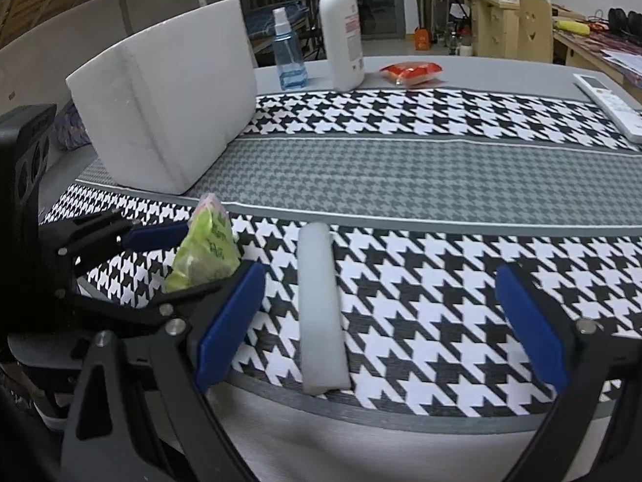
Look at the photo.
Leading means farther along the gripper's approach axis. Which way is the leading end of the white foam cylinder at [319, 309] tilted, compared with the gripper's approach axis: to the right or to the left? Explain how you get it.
Ends: upper [315, 223]; lower [327, 394]
Axis, lower to upper (right, down, forward): (-0.03, -0.76, 0.65)
Fingers: (0.18, -0.45, 0.88)
Result: left
